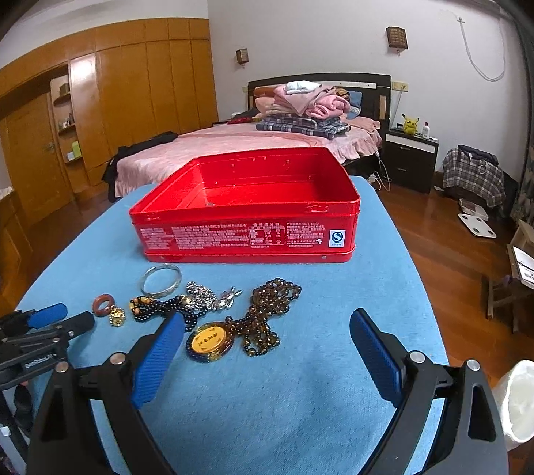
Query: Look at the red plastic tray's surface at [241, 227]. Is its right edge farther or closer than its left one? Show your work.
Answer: Normal (right, down, forward): x=-0.10, y=0.56, z=-0.82
Result: Closer.
